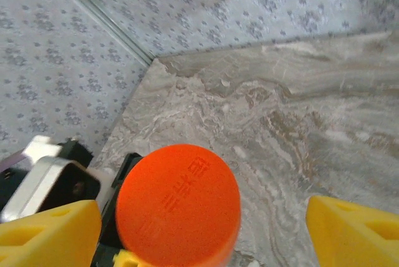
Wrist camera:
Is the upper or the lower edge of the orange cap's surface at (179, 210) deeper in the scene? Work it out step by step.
Normal (right, down, forward): [-0.08, -0.52, -0.85]
Result: Upper
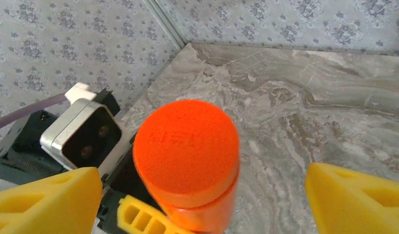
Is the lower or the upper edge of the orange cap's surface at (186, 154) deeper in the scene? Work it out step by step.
Normal (right, down, forward): [-0.06, -0.55, -0.83]
Result: Upper
